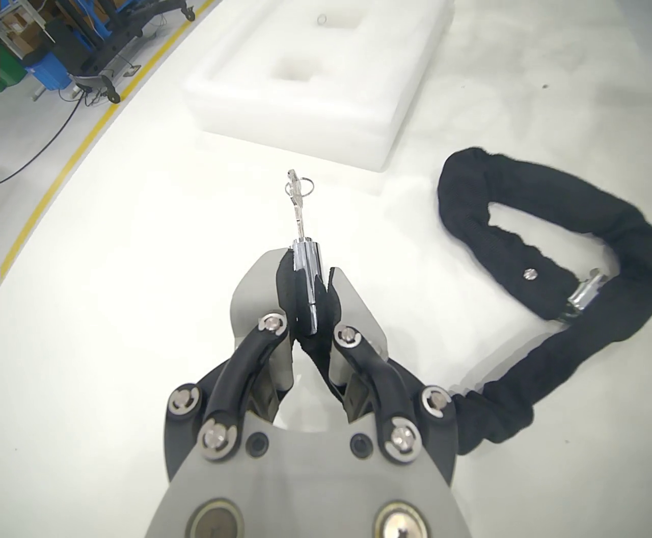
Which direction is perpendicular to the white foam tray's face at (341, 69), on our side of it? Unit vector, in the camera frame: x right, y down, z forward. [-0.09, -0.38, -0.92]
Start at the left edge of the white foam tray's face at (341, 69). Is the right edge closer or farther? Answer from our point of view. Closer
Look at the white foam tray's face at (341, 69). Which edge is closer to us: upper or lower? The lower edge
